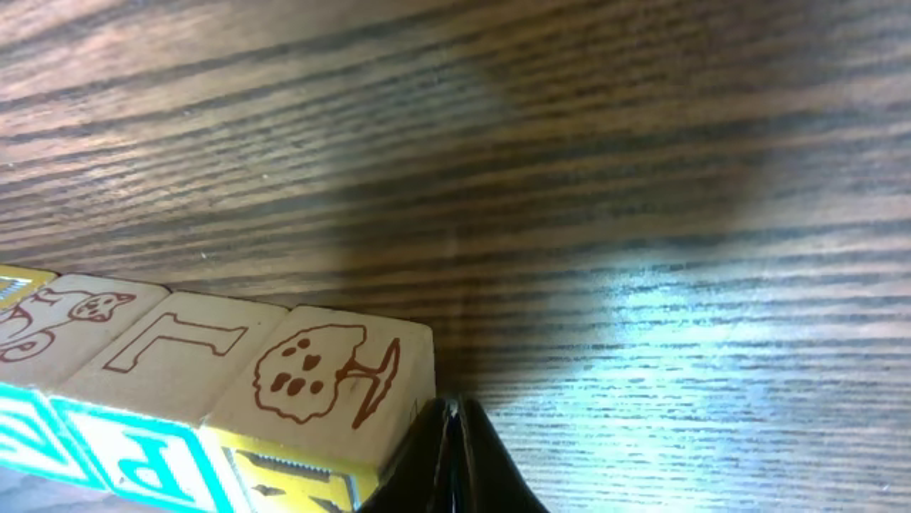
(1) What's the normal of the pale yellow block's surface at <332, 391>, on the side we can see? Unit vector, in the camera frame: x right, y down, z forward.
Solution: x=-0.02, y=-0.80, z=-0.60
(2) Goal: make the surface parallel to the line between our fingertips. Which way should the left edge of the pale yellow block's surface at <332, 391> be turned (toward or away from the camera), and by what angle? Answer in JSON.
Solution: {"turn": "toward", "degrees": 1}
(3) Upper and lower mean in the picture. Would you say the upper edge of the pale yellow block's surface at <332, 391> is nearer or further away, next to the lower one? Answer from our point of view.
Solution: Further away.
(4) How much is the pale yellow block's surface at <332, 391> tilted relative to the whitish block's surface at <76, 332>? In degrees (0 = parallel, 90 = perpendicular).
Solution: 1 degree.
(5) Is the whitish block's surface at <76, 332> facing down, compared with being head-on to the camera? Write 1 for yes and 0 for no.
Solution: 0
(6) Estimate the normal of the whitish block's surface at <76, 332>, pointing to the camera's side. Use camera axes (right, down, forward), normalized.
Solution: x=-0.04, y=-0.79, z=-0.61
